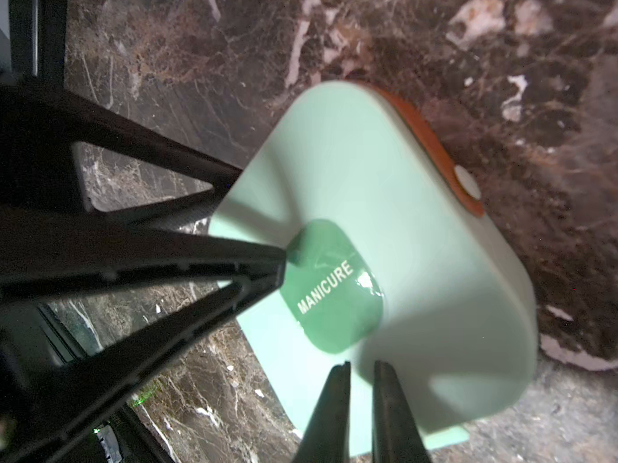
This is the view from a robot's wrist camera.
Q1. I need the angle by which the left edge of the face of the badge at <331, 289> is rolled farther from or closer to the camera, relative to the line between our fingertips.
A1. 30 degrees farther from the camera

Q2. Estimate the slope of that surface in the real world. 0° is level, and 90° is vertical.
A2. 1 degree

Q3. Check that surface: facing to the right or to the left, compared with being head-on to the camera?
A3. to the left

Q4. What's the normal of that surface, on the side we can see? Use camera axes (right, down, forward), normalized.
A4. (-0.64, 0.22, -0.74)

